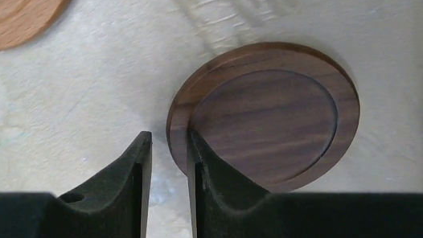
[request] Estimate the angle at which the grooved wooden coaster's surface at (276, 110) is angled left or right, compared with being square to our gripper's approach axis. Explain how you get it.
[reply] Normal (right, down, forward): [0.08, 0.57, -0.82]
Fingers: [-0.08, -0.81, 0.58]
Result: left by 1°
